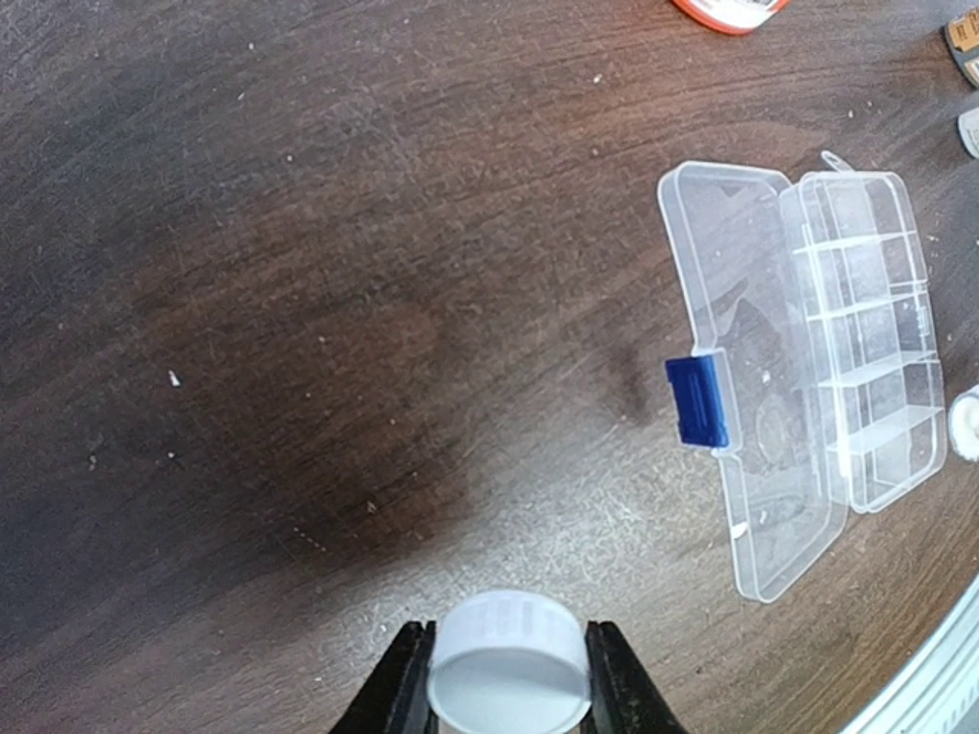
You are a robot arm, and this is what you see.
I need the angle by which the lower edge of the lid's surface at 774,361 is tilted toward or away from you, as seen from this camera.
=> 1° toward
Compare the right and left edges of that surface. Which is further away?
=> Right
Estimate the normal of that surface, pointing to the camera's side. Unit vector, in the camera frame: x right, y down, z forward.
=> [0.11, 0.00, -0.99]
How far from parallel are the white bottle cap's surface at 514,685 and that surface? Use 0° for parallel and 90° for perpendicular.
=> 15°
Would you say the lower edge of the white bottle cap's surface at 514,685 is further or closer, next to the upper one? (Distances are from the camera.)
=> Further
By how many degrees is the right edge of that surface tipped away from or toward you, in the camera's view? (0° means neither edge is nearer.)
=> 1° toward
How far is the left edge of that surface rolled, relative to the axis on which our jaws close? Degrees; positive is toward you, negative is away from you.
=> -1
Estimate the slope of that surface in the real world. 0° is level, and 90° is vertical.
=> 18°
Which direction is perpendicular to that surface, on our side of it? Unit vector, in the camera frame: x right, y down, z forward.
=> [-0.06, 0.19, -0.98]
